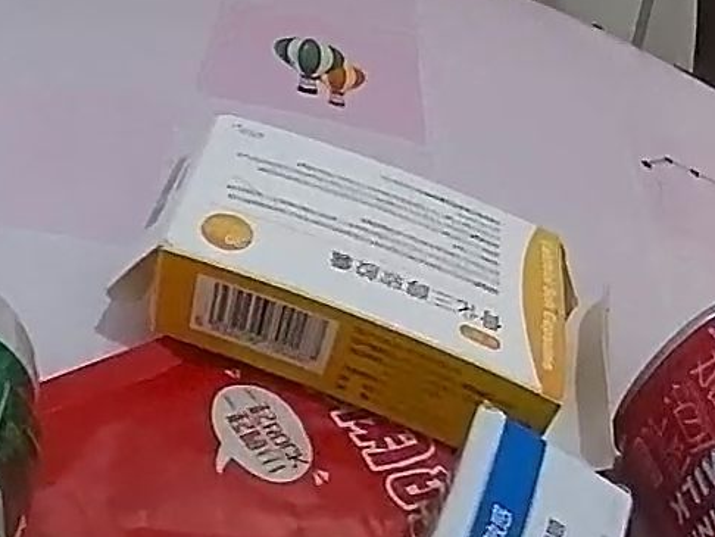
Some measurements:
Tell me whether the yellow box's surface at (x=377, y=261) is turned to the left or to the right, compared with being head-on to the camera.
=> To the right
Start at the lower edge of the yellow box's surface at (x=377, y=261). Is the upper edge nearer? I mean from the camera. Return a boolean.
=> False
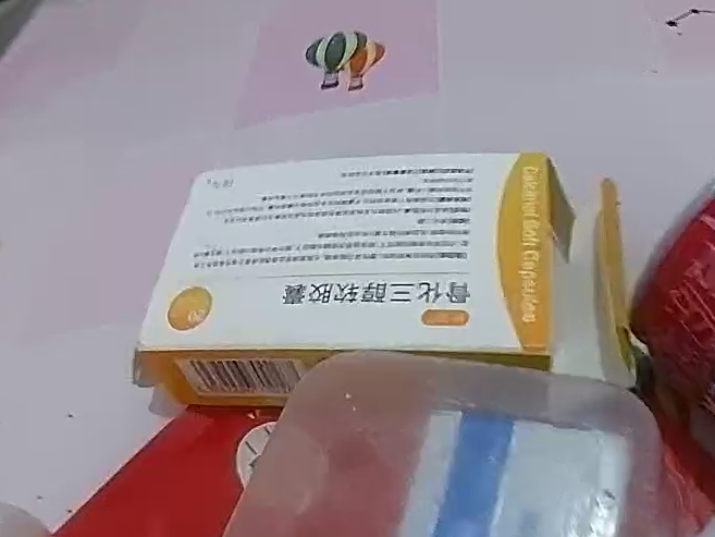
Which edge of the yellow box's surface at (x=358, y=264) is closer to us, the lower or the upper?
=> The lower edge
